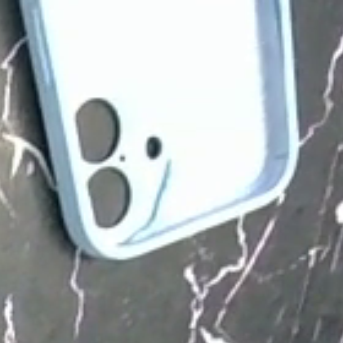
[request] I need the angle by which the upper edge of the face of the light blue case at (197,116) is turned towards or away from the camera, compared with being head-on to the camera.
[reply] 1° towards.
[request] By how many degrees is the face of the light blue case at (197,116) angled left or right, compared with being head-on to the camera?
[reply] 35° right.
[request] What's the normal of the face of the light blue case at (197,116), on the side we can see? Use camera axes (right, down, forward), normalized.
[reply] x=0.56, y=0.05, z=-0.83
